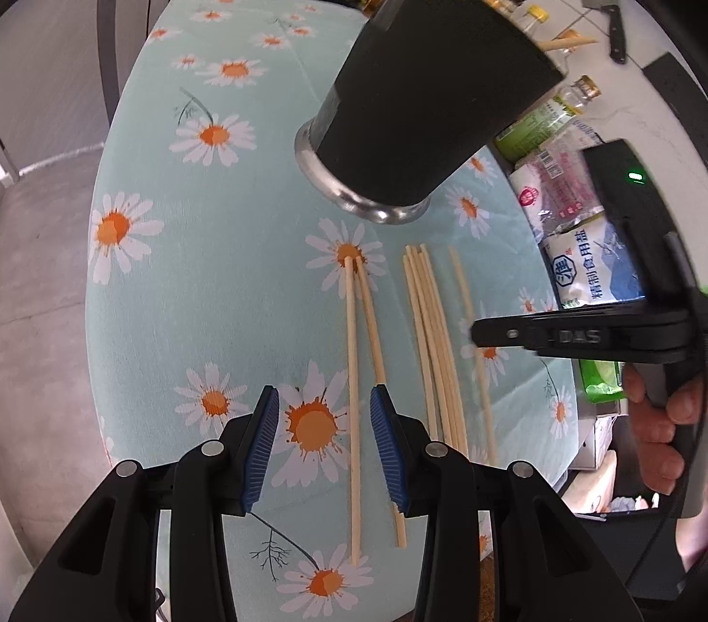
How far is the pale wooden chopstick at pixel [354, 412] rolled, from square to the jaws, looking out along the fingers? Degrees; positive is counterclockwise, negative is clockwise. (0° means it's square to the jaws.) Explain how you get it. Ends: upper [348, 256]; lower [355, 565]
Axis, lower to upper (right, down, forward): (-0.04, -0.96, 0.26)
Fingers: (-0.10, -0.23, 0.97)
Result: 2
